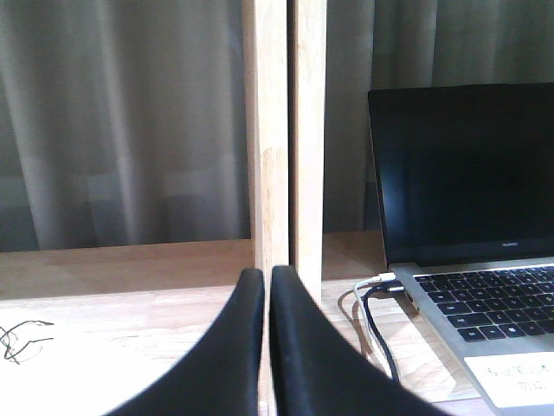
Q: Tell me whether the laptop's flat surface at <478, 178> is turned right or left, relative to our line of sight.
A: Right.
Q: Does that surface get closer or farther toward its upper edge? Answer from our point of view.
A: Farther.
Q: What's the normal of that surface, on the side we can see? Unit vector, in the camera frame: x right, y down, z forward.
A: [0.09, -0.09, -0.99]
